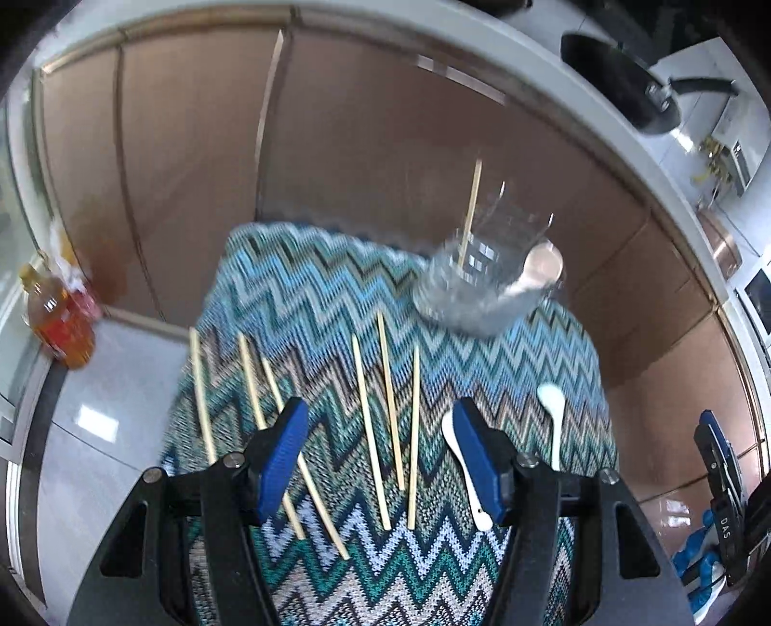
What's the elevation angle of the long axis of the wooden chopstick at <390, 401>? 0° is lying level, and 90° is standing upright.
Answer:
0°
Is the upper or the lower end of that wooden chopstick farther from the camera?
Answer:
The upper end
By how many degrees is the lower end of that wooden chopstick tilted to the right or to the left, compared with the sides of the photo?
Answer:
7° to the right
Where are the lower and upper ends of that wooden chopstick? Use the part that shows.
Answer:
<401, 491> and <379, 311>
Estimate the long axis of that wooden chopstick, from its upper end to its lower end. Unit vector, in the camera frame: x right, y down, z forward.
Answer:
x=0.11, y=0.81, z=-0.57
